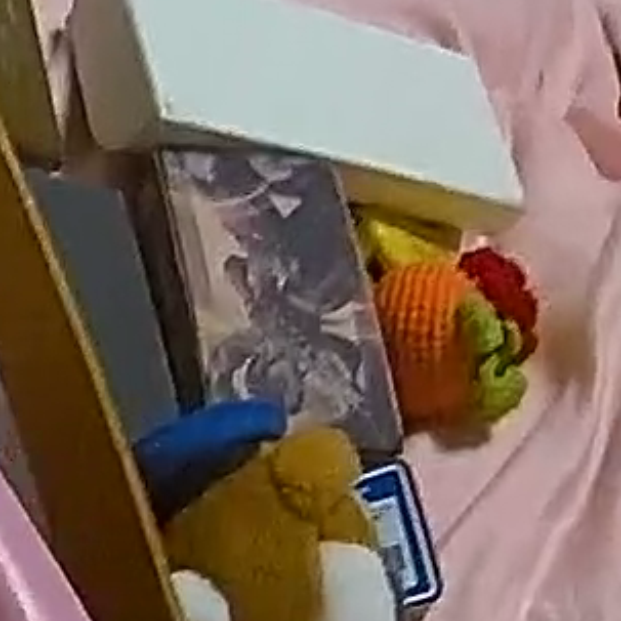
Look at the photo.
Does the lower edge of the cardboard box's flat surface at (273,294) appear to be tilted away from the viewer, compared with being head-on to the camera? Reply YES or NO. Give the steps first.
Normal (right, down, forward): [0.44, -0.49, -0.75]
Result: NO
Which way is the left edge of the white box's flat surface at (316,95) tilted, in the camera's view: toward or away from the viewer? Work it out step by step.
Normal (right, down, forward): [0.63, -0.44, -0.64]
Result: Toward
